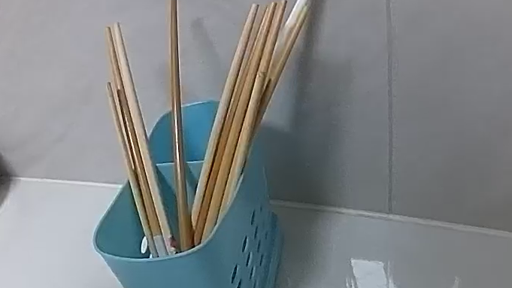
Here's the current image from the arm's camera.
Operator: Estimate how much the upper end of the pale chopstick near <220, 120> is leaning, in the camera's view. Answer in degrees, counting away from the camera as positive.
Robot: -4
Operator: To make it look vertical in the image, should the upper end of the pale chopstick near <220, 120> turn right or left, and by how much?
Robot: Turn it 16° left.
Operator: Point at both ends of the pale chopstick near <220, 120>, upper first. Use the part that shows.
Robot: <256, 4> and <189, 240>
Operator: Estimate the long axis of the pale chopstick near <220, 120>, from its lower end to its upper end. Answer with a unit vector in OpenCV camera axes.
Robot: [0.27, -0.96, -0.10]
